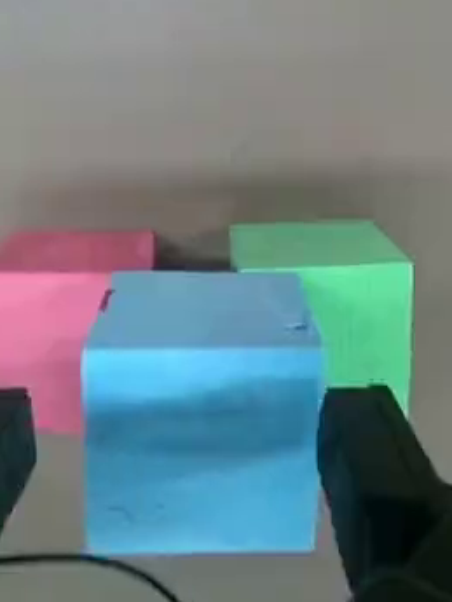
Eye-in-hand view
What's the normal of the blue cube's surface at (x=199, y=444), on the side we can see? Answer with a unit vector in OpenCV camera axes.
(0.04, 0.32, -0.95)

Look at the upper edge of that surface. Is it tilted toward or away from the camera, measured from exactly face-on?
toward

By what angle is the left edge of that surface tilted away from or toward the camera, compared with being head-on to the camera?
0 degrees

